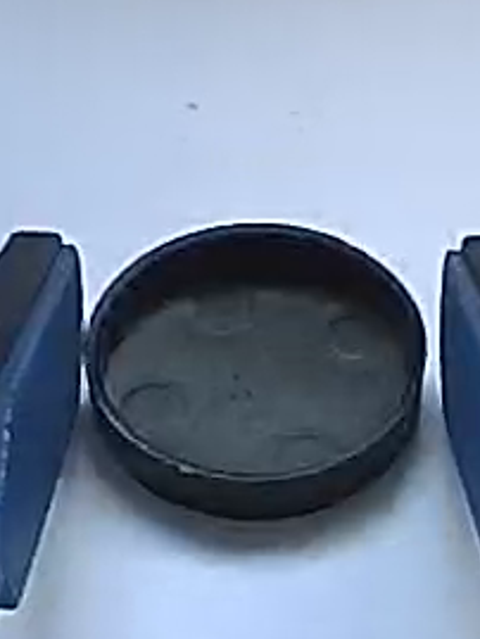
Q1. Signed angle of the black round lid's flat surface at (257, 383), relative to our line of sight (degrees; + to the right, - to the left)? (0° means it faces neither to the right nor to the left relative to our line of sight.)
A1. -3

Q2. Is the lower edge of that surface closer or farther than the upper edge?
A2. closer

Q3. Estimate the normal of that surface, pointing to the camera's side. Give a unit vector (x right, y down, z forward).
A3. x=-0.05, y=-0.63, z=-0.78

